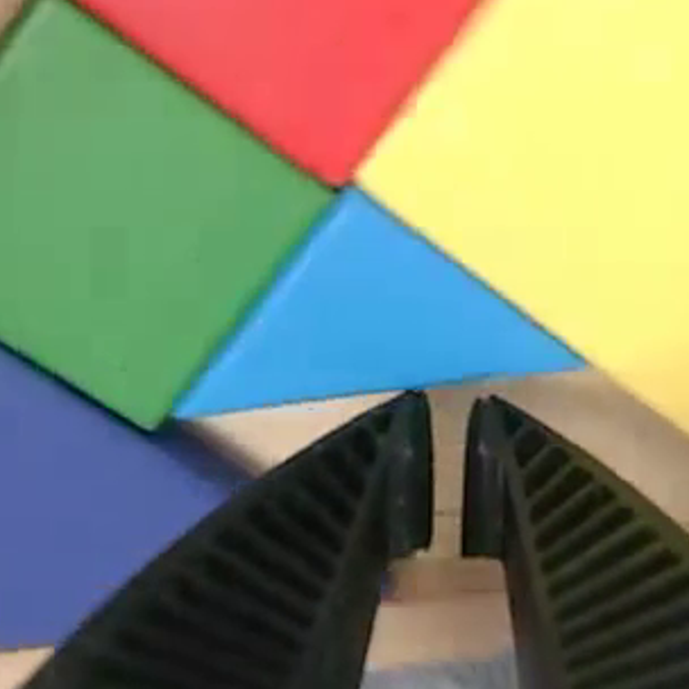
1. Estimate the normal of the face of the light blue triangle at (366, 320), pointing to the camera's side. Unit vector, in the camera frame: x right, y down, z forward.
(-0.01, 0.41, -0.91)
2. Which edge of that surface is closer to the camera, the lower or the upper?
upper
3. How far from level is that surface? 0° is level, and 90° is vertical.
4 deg
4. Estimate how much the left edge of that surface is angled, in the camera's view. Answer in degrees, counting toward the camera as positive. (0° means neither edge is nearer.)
0
